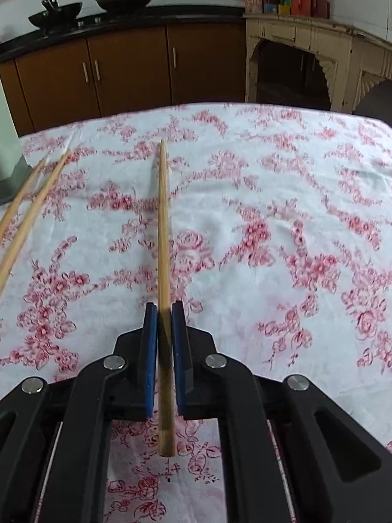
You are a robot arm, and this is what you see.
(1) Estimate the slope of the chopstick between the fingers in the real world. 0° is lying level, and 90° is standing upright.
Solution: 2°
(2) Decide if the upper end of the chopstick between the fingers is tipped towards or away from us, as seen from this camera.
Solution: Away
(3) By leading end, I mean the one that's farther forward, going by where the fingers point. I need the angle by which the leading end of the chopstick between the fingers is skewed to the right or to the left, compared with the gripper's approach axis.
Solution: 1° left
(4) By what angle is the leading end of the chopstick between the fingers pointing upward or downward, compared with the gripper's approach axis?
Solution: 31° up
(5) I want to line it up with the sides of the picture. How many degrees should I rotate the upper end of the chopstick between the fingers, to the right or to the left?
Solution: Turn it 1° right
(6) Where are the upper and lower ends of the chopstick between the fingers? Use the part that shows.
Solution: (163,140) and (166,456)
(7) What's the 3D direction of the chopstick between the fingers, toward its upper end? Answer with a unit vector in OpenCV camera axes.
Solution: [-0.09, -0.77, 0.64]
